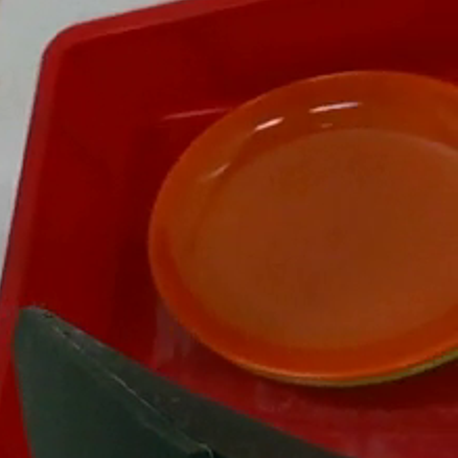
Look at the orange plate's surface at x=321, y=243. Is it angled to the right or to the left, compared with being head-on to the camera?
left

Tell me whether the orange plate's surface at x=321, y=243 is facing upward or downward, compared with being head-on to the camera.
up

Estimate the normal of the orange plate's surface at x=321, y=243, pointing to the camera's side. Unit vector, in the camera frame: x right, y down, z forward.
x=-0.25, y=-0.42, z=-0.87

